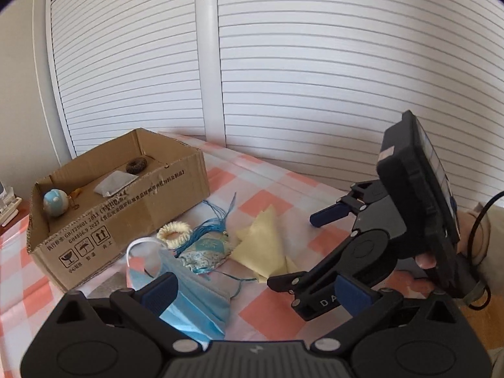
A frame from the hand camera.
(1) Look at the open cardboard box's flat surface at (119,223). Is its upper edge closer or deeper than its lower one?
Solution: Closer
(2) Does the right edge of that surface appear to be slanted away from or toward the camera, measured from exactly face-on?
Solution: Away
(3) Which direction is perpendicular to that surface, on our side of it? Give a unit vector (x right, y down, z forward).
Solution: x=0.73, y=0.35, z=-0.58
